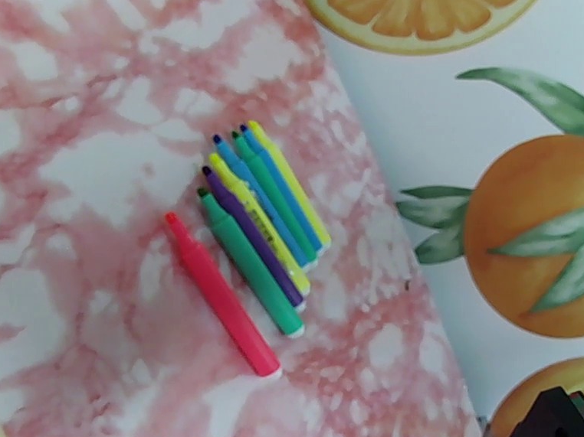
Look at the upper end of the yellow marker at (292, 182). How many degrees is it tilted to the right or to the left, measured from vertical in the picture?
Left by 31°
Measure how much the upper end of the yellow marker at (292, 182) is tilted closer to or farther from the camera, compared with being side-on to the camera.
Closer by 6°
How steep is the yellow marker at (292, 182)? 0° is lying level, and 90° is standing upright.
2°
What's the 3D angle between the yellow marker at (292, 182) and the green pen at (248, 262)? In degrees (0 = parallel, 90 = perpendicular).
3°
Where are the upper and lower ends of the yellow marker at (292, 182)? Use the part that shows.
(253, 118) and (330, 245)
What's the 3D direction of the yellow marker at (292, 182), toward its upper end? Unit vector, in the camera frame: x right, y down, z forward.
x=-0.52, y=-0.84, z=-0.17
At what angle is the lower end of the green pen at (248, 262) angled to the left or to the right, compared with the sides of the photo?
Right by 34°
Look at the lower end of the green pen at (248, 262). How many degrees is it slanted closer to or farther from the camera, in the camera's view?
Farther by 14°
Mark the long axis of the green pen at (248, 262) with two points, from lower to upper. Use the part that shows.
(298, 336) and (199, 188)
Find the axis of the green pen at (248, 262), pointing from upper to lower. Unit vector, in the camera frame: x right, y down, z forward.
x=0.52, y=0.83, z=0.21
